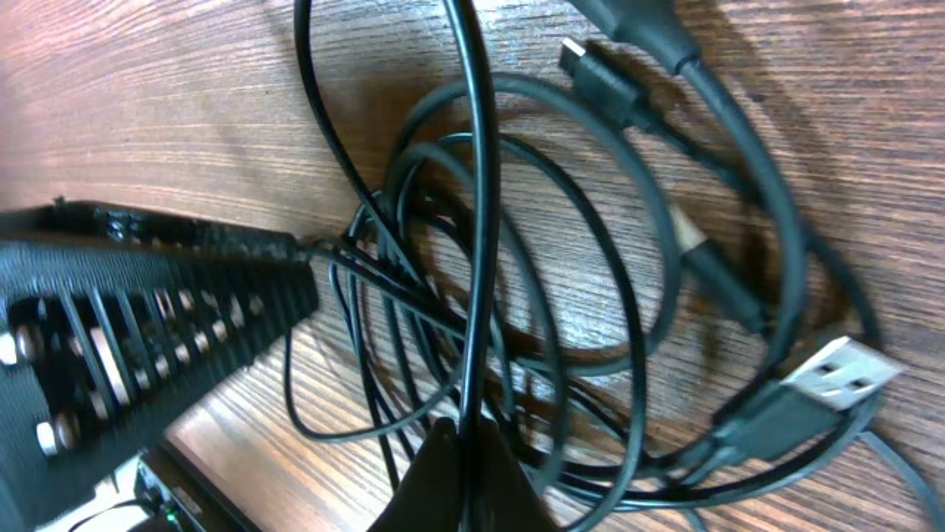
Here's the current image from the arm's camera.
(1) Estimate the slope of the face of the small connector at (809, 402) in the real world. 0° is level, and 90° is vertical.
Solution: 21°
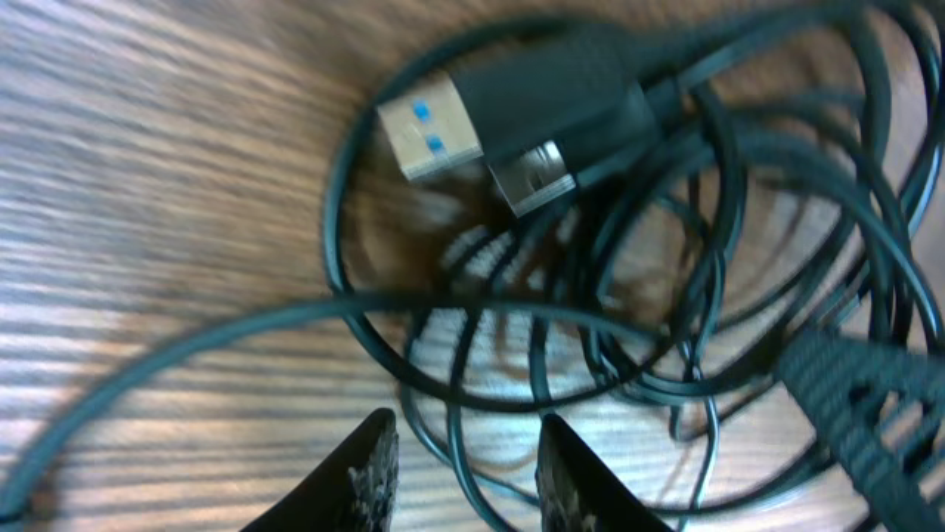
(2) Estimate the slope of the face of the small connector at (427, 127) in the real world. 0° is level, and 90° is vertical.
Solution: 27°
